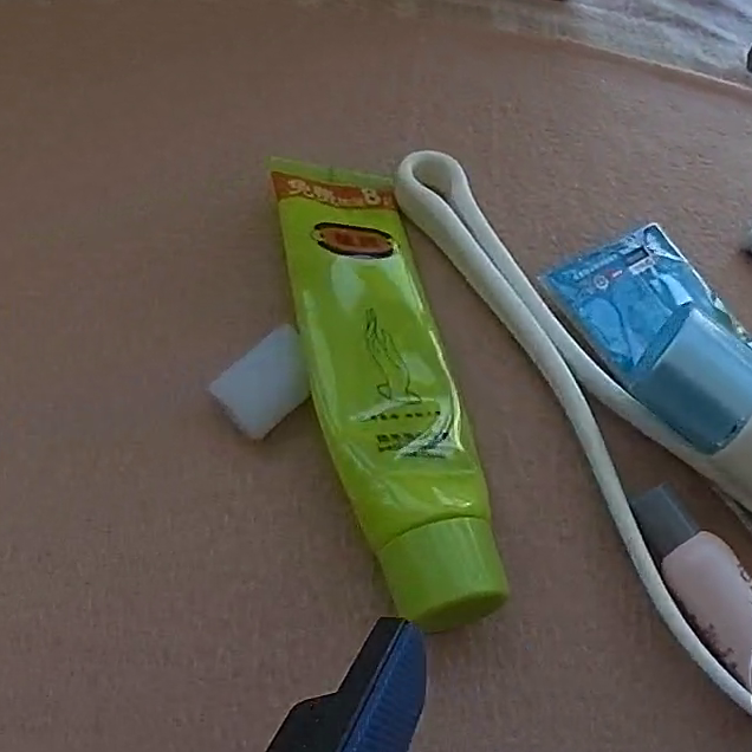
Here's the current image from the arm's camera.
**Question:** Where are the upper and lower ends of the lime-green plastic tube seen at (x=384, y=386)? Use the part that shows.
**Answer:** (x=319, y=146) and (x=462, y=623)

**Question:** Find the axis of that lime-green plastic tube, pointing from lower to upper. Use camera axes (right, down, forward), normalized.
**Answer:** x=-0.24, y=-0.78, z=0.57

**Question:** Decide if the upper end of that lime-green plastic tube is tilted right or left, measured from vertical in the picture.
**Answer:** Left.

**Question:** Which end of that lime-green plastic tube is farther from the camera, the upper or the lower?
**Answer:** Upper.

